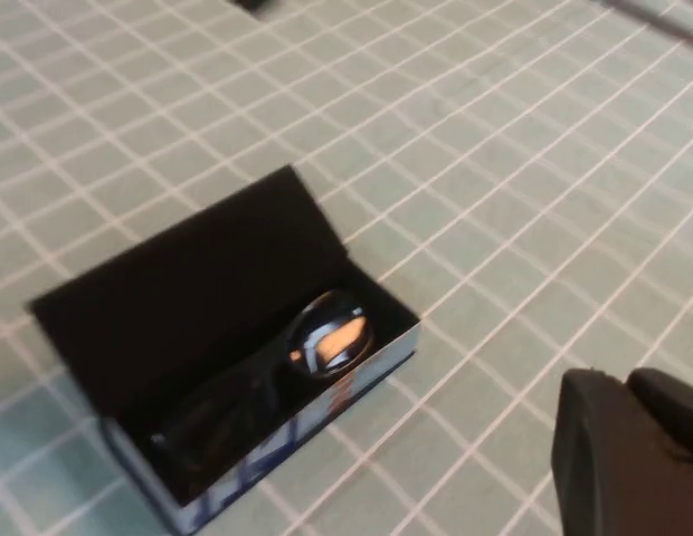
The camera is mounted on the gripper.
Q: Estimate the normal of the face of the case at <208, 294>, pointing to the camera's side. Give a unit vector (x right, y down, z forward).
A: [0.18, -0.48, -0.86]
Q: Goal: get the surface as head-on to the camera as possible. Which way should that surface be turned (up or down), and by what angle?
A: Turn it down by 26°
